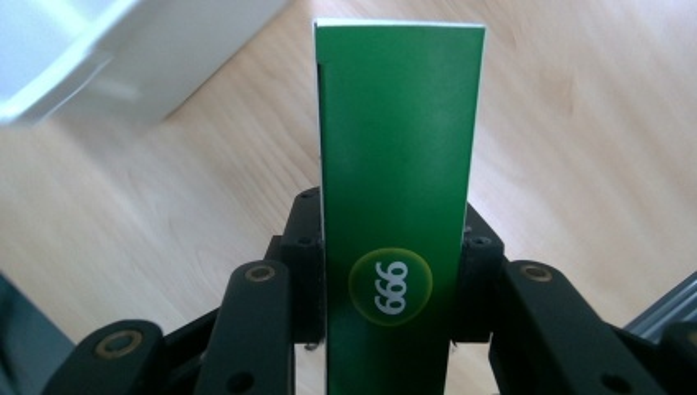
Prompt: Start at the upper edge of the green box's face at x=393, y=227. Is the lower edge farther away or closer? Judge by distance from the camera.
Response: Farther away

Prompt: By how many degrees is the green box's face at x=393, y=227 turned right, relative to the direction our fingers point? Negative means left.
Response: -1

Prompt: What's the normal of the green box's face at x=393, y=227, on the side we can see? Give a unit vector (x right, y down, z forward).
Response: [-0.01, 0.28, -0.96]

